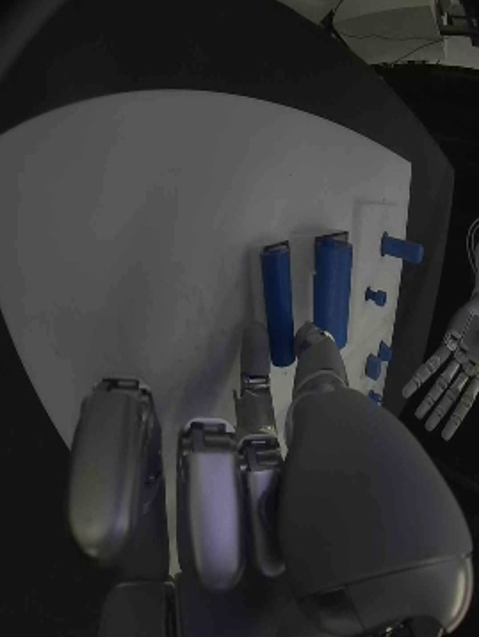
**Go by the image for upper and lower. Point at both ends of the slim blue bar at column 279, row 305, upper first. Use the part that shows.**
column 274, row 244 and column 284, row 366

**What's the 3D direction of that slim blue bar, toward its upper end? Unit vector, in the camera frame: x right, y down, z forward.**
(-0.19, -0.89, -0.42)

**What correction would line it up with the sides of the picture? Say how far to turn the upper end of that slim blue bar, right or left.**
Turn it 5 degrees right

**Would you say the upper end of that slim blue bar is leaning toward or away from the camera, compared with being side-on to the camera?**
Toward the camera

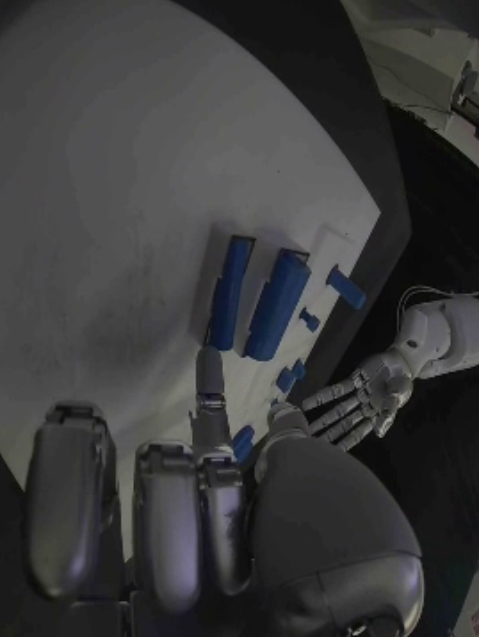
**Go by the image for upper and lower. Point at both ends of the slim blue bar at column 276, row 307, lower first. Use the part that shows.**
column 254, row 359 and column 300, row 254

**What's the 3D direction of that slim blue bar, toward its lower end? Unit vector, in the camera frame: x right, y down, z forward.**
(-0.37, 0.84, 0.40)

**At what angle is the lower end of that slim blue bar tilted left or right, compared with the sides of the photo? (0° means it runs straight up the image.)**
23 degrees left

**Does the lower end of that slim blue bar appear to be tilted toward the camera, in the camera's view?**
No

